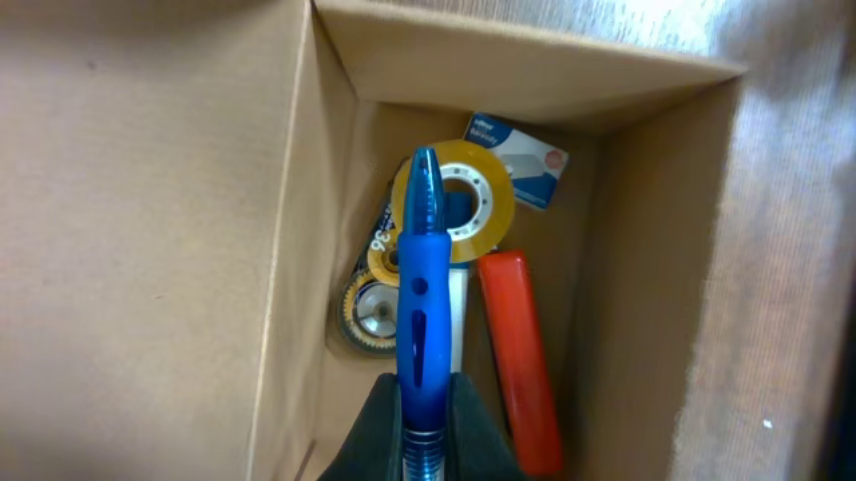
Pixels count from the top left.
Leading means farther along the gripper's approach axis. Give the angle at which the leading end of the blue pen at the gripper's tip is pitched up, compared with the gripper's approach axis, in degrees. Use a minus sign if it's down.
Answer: 60
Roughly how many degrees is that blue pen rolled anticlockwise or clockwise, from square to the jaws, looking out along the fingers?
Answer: 0 deg
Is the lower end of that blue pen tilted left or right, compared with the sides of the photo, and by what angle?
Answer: 0 deg
